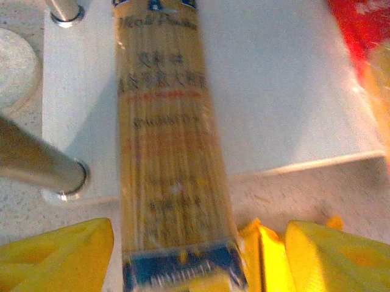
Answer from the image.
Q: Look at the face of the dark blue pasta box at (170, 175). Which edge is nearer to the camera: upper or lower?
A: lower
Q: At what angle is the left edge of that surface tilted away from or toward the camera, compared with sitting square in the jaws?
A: toward by 4 degrees
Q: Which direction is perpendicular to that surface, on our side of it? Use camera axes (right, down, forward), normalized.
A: [0.05, -0.34, -0.94]
